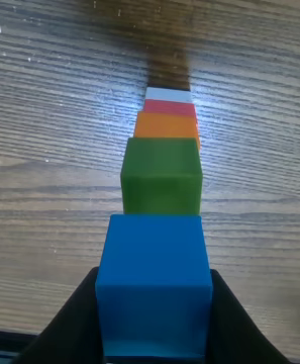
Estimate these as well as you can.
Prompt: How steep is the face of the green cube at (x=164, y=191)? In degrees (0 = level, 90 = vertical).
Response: 11 degrees.

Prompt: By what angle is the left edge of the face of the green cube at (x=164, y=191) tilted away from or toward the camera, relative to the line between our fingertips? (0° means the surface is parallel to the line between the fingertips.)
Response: 1 degree away.

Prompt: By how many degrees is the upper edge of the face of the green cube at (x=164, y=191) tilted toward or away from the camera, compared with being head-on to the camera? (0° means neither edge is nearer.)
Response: 23 degrees toward.

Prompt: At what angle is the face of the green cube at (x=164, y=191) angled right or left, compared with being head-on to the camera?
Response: 4 degrees left.

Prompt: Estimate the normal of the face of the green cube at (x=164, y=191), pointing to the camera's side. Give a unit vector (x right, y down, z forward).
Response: x=-0.11, y=0.36, z=-0.93

